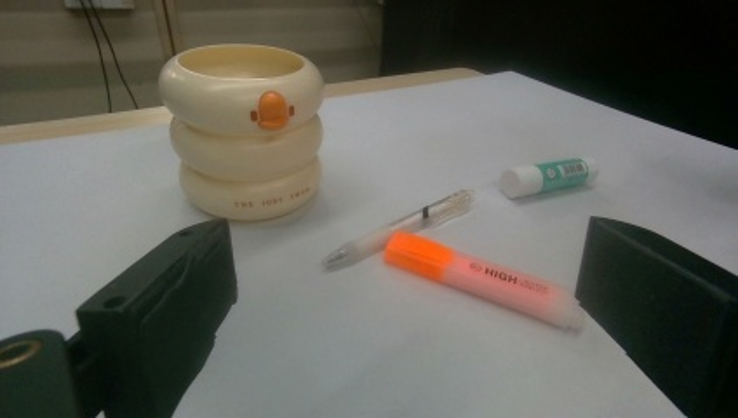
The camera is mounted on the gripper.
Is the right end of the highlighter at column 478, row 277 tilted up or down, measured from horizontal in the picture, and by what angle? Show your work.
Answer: Ends: right column 585, row 315; left column 386, row 245
Result: Down by 19°.
